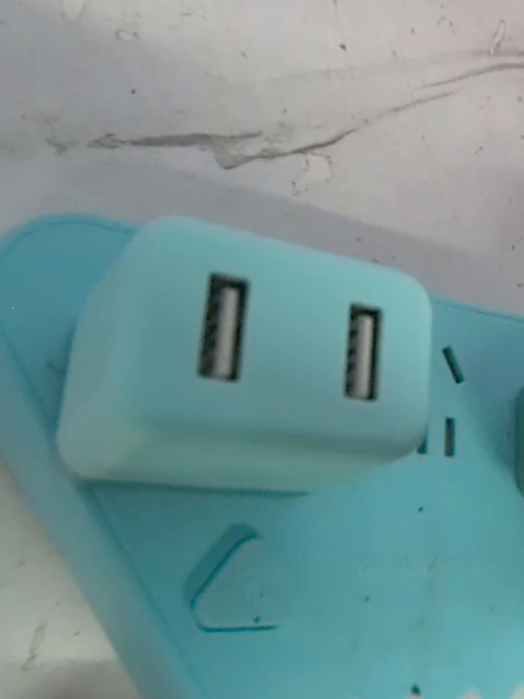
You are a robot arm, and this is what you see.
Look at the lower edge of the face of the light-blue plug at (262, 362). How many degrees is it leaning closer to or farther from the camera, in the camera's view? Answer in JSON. {"direction": "closer", "degrees": 6}
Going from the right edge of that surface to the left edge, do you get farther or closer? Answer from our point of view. Closer.
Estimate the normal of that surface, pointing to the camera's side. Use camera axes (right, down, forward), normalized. (0.27, -0.12, -0.96)
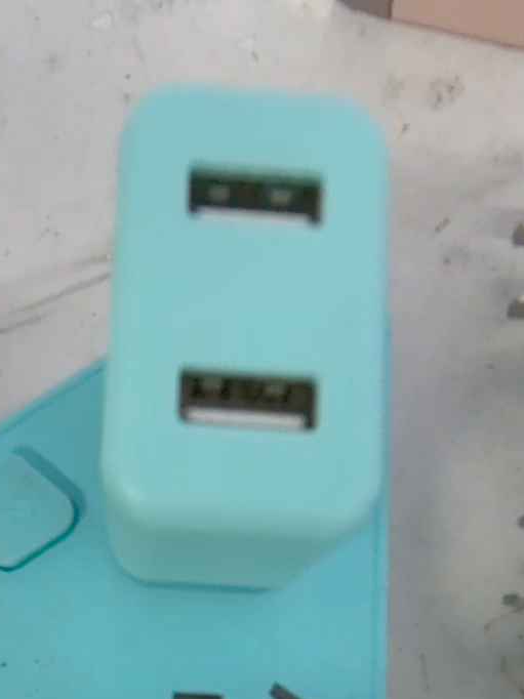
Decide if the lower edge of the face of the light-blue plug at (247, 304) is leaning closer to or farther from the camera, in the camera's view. Closer.
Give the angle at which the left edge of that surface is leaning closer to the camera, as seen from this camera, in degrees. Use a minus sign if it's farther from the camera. 7
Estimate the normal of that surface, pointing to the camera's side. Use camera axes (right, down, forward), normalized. (0.13, -0.36, -0.92)
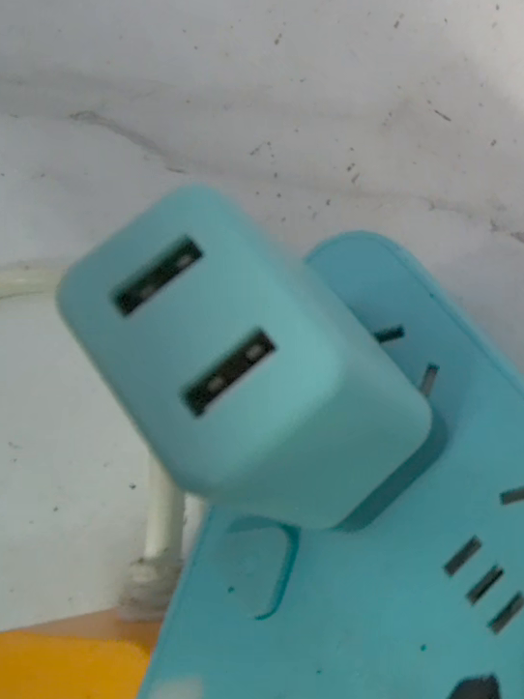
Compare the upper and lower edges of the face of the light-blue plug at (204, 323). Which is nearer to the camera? Lower.
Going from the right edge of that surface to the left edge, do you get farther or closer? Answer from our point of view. Farther.
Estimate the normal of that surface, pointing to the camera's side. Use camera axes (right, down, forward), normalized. (-0.55, -0.29, -0.78)
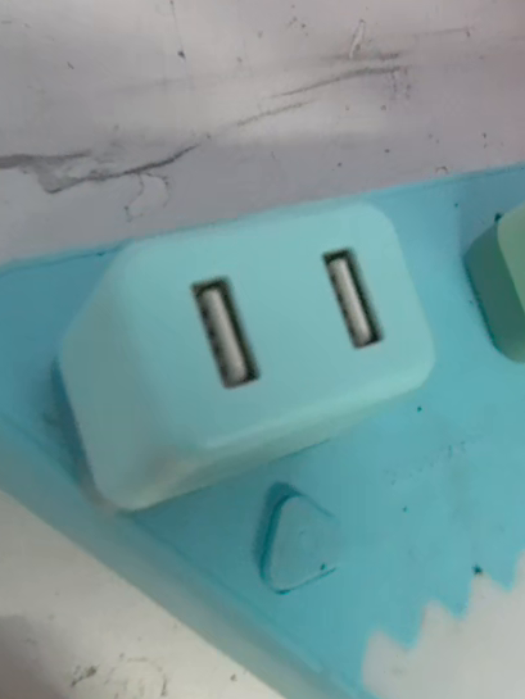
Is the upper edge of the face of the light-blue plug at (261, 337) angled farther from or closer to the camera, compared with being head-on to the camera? Farther.
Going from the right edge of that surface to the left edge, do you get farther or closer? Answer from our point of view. Closer.
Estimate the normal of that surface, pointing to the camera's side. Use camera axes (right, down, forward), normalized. (0.33, -0.21, -0.92)
